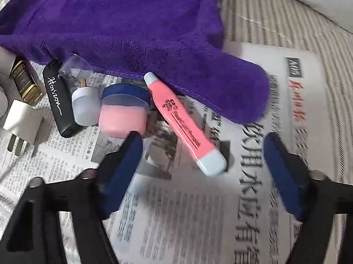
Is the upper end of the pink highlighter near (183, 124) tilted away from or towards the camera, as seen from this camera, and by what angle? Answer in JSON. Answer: {"direction": "away", "degrees": 19}
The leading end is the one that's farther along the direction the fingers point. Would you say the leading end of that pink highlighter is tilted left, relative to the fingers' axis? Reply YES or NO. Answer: YES
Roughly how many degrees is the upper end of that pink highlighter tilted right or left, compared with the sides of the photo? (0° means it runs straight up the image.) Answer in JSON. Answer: {"direction": "left", "degrees": 36}
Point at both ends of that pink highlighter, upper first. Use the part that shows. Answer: (147, 72) and (220, 173)
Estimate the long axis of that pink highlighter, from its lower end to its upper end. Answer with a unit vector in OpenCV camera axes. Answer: [-0.55, -0.79, 0.28]
